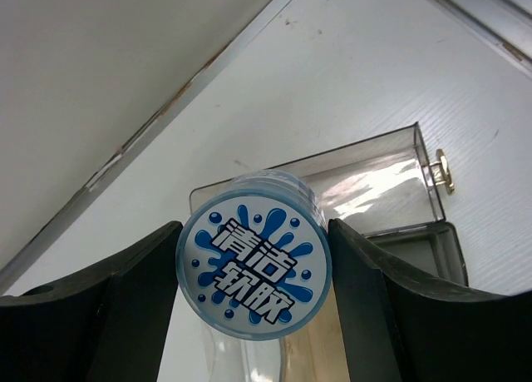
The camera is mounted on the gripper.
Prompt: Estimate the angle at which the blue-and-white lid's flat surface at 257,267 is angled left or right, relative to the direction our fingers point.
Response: 12° left

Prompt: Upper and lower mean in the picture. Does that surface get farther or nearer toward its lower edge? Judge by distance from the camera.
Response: farther

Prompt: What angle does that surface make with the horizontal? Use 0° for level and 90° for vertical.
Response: 22°

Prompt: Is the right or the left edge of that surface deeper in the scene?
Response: the left edge

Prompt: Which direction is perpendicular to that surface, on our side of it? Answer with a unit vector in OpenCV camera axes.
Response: x=-0.16, y=0.12, z=-0.98

